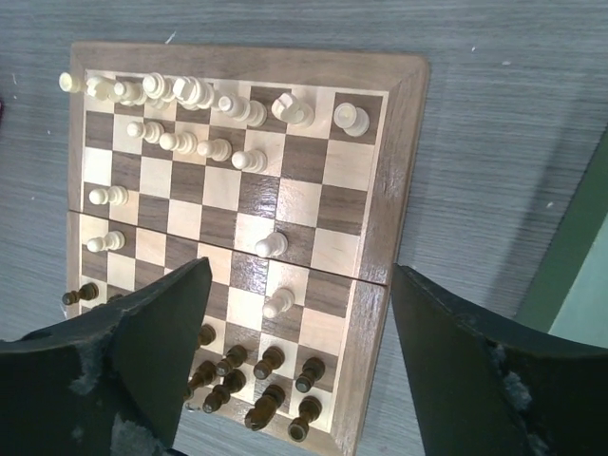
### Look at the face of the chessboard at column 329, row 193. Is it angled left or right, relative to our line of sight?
left

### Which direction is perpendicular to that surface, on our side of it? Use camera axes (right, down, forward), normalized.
[-0.34, 0.13, -0.93]

